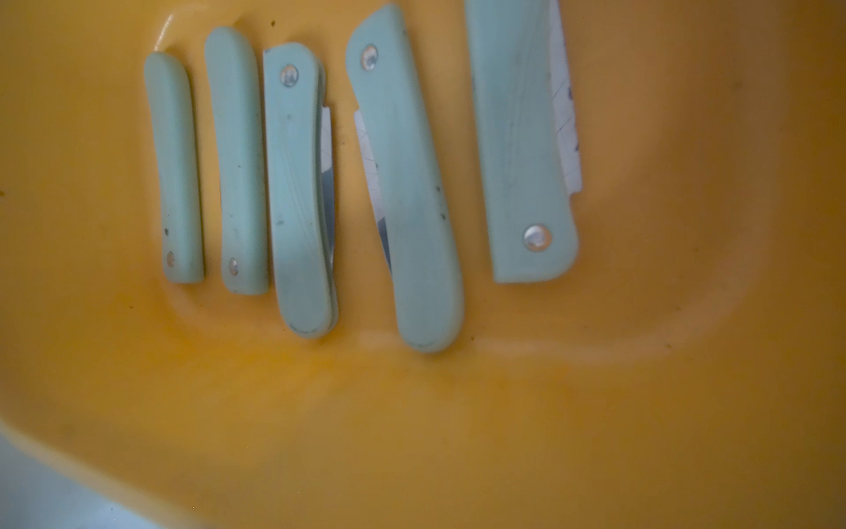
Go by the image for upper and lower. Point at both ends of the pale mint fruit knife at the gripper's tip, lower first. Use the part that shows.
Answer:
(x=439, y=350) and (x=368, y=9)
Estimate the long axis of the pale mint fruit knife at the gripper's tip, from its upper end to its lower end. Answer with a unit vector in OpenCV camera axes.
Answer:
[0.22, 0.98, -0.02]
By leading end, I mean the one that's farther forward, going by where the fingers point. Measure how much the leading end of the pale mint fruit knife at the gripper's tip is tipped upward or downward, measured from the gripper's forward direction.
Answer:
Upward by 62 deg
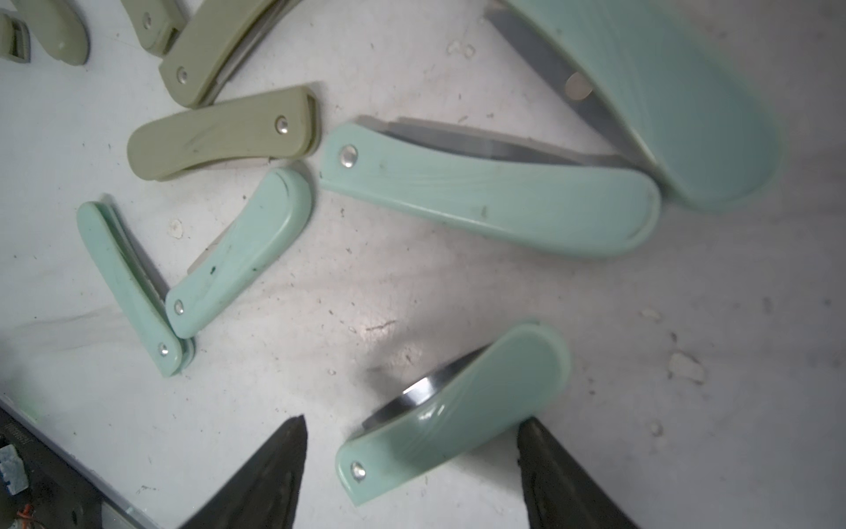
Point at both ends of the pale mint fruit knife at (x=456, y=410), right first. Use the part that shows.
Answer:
(x=565, y=343) and (x=339, y=483)
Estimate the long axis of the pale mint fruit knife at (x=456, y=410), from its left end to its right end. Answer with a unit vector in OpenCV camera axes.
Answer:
[0.73, -0.60, -0.31]
